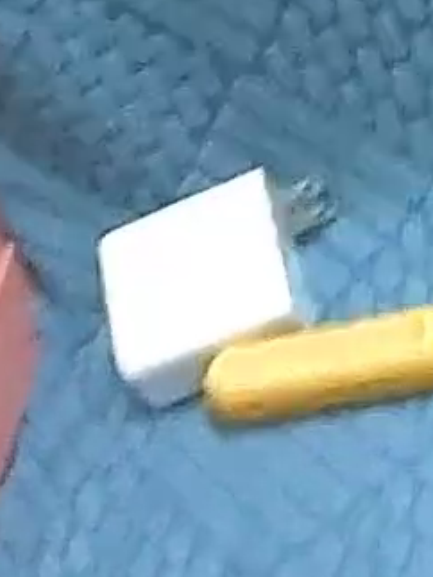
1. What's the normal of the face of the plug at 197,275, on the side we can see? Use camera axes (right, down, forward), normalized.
[-0.38, -0.46, -0.80]
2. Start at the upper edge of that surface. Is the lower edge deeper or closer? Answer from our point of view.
closer
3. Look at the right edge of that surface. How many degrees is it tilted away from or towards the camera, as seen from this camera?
26° towards
